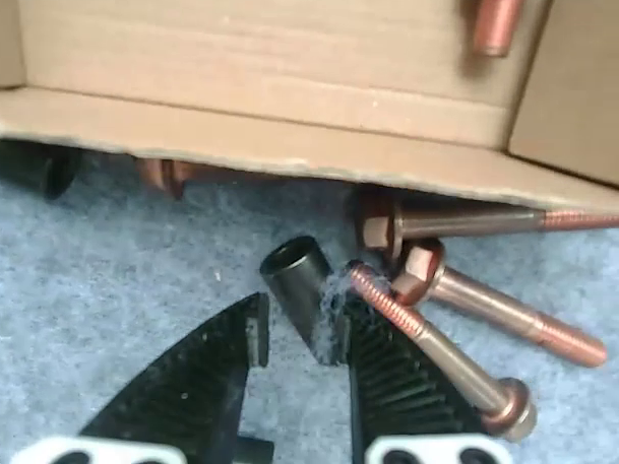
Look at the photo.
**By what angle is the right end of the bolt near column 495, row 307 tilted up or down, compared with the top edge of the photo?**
Down by 26°

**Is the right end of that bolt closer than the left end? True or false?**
False

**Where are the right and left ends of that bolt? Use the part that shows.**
column 605, row 360 and column 403, row 262

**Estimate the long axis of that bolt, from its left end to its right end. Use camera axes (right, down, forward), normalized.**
[0.87, 0.41, 0.27]

